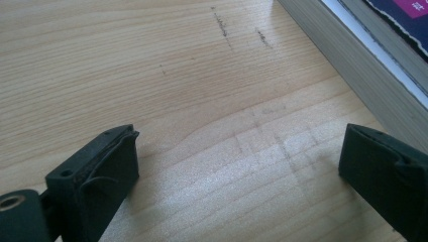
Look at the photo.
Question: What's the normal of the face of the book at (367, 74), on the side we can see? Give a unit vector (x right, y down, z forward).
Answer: (-0.93, 0.32, -0.18)

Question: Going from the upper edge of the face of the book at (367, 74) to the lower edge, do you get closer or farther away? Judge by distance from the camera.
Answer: Farther away

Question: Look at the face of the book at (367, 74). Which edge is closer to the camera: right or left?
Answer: The right edge

